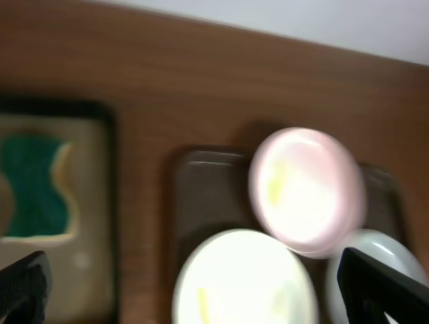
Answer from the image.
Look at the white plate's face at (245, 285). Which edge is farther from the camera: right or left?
right

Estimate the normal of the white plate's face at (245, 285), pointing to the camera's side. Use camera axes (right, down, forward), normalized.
[0.36, -0.30, -0.88]

